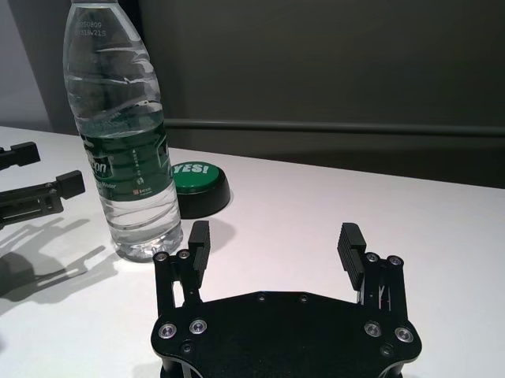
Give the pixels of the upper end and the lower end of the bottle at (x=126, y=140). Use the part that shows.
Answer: (x=92, y=0) and (x=154, y=258)
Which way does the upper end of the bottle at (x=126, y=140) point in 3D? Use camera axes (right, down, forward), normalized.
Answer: [-0.03, -0.87, -0.49]
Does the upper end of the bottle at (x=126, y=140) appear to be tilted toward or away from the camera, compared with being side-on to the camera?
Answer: Toward the camera.
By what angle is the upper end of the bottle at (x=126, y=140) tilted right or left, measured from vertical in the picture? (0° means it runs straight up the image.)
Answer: Left by 14 degrees.
